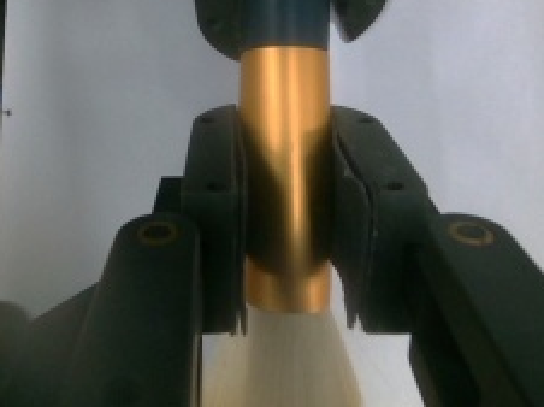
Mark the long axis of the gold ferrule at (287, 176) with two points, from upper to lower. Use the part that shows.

(284, 47) and (289, 311)

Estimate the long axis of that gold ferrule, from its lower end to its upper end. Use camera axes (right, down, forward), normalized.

(-0.01, -0.99, -0.11)

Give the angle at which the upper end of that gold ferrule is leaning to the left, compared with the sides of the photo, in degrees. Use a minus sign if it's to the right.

1

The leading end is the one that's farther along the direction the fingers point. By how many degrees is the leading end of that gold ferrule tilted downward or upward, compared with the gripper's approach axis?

Up by 69 degrees.

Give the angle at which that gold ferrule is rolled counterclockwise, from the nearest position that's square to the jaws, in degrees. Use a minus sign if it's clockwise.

1

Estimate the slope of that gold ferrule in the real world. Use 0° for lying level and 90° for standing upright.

1 degree.

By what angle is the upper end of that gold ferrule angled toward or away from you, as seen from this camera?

Toward by 3 degrees.

